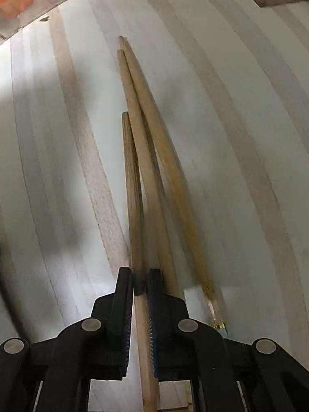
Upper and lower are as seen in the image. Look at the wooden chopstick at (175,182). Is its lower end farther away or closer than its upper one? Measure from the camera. closer
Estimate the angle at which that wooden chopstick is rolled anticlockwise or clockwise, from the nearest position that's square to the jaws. 18 degrees anticlockwise
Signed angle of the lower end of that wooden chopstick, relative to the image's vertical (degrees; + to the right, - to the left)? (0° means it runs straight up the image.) 18
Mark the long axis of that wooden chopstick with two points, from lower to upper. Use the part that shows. (219,332) and (121,36)
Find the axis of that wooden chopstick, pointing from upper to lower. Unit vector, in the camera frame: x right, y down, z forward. (0.29, 0.95, -0.12)
